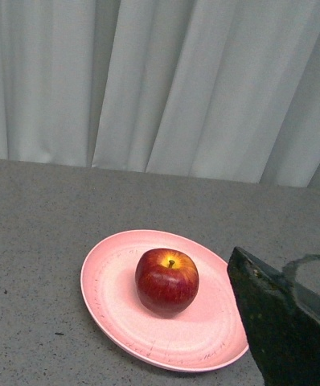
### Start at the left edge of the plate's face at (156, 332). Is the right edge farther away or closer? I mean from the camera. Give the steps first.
Normal (right, down, forward): [0.21, -0.82, -0.54]
Result: Farther away.

